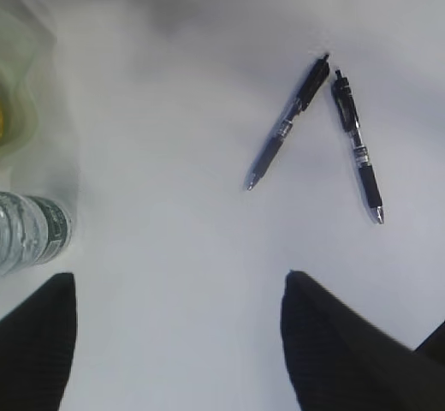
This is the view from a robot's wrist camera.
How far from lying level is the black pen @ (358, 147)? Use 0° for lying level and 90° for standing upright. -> 0 degrees
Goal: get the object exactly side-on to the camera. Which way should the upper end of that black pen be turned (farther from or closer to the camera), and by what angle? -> turn it closer to the camera by 4 degrees
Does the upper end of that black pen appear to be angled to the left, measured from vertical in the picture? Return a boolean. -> true
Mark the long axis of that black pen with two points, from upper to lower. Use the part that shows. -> (336, 70) and (381, 224)
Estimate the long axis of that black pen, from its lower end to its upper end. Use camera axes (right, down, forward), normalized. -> (-0.25, -0.97, 0.01)
